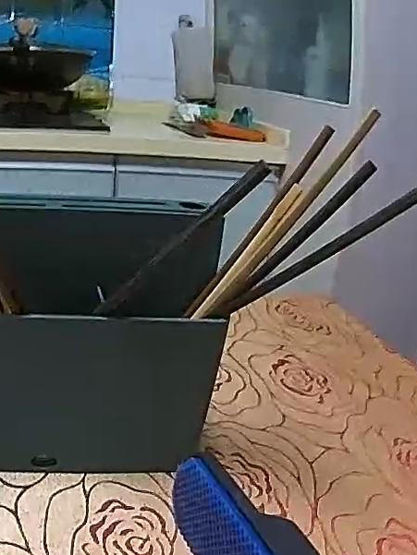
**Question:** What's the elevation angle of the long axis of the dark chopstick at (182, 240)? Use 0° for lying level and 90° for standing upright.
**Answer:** 51 degrees

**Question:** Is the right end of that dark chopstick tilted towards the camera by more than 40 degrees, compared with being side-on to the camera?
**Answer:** No

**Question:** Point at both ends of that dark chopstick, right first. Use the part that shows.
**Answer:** (267, 163) and (93, 314)

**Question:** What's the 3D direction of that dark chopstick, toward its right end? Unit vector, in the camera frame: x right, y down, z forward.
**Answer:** [0.74, -0.57, -0.34]

